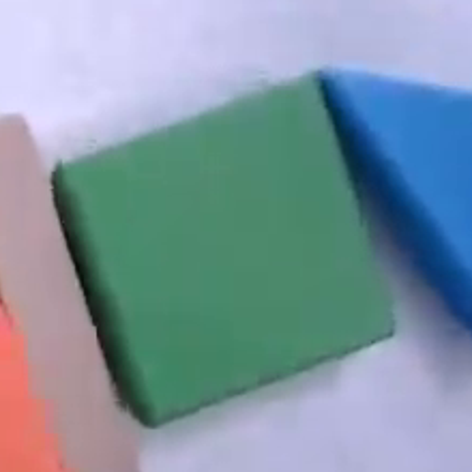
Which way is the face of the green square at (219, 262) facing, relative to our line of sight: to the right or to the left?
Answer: To the right.
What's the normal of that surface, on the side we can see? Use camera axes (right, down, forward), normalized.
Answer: x=0.30, y=0.02, z=-0.95
